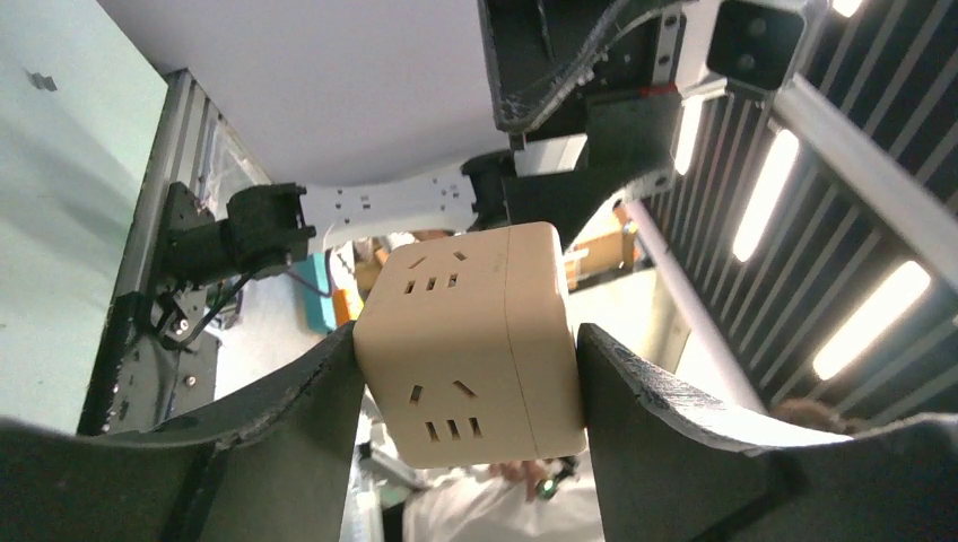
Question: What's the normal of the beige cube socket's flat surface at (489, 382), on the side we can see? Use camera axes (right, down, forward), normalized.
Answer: [-0.06, 0.44, -0.90]

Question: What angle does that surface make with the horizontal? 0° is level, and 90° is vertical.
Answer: 81 deg

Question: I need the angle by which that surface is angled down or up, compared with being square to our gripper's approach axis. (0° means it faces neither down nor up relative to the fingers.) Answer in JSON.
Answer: {"direction": "up", "degrees": 25}

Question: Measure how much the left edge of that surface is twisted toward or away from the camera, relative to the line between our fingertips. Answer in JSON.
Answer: {"direction": "away", "degrees": 3}

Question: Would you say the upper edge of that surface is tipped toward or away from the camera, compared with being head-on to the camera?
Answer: toward

